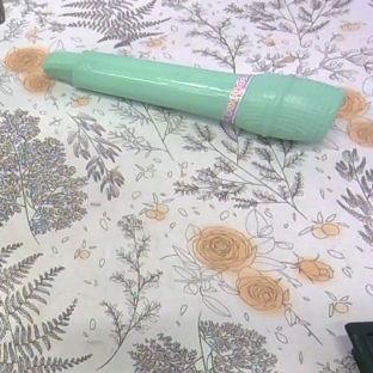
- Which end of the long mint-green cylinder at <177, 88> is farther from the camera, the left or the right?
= Left.
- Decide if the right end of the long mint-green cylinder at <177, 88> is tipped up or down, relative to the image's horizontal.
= Down.
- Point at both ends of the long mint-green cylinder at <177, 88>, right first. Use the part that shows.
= <333, 120> and <45, 60>
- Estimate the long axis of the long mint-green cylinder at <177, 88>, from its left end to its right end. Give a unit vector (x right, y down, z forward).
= x=0.91, y=0.35, z=-0.21
